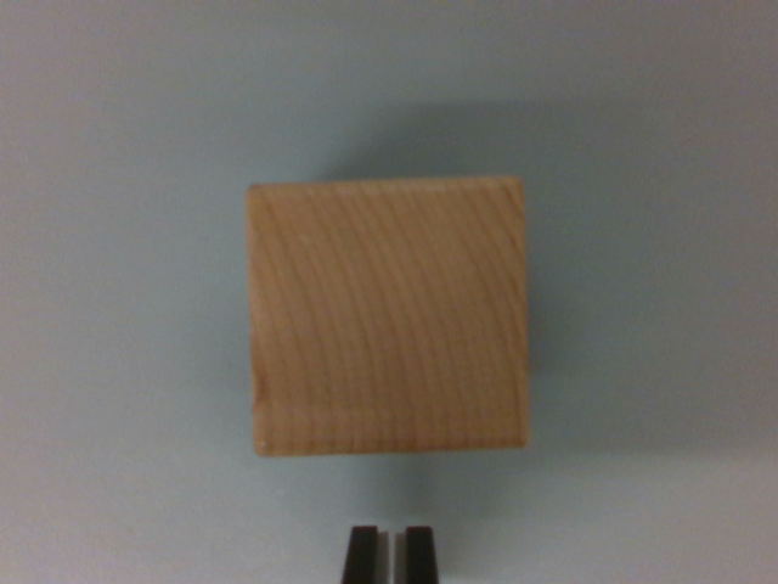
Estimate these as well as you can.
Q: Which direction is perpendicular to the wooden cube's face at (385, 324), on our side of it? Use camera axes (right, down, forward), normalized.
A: x=0.02, y=0.02, z=-1.00
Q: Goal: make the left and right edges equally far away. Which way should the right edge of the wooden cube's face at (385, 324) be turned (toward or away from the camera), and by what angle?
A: turn it 1° toward the camera
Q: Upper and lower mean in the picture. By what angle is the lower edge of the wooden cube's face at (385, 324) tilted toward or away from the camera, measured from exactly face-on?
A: 4° away from the camera
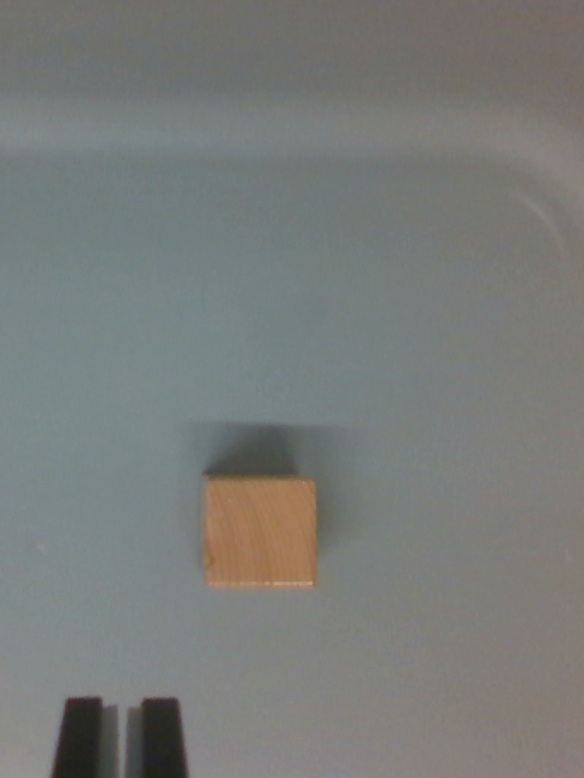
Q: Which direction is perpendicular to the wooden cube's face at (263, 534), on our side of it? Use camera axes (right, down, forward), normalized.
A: x=0.19, y=-0.07, z=-0.98
